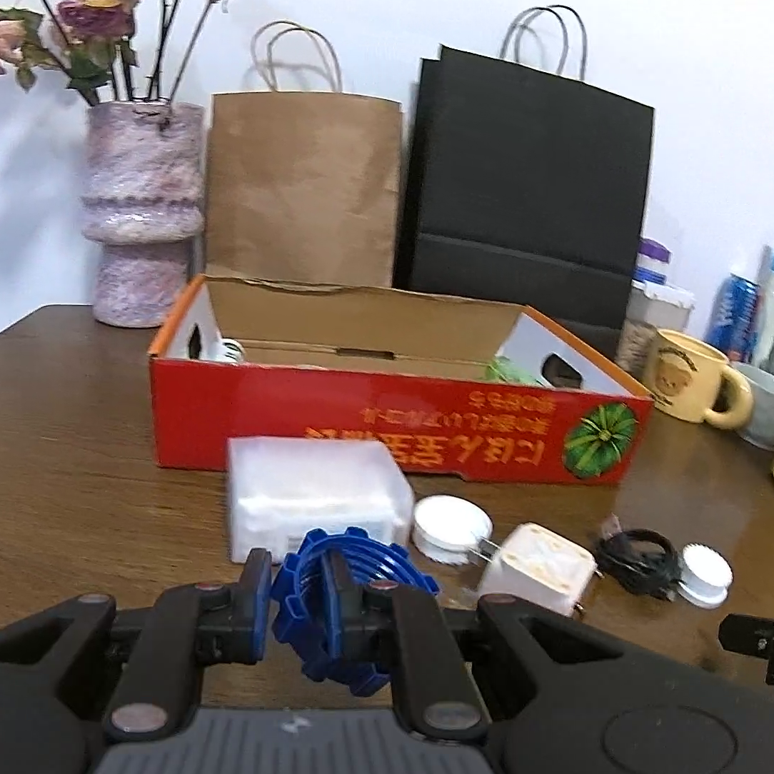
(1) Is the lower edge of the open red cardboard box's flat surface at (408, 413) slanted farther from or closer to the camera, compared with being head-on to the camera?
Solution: Farther from the camera.
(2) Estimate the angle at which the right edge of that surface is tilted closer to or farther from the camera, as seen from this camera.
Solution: 15 degrees farther from the camera.
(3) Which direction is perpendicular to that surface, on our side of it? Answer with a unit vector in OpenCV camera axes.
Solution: x=0.19, y=0.44, z=-0.88
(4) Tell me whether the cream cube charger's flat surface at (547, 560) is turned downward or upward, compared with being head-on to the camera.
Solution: Upward.
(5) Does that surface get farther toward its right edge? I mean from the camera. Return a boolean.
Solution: True
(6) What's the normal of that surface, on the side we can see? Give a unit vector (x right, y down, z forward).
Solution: x=0.16, y=-0.91, z=-0.38
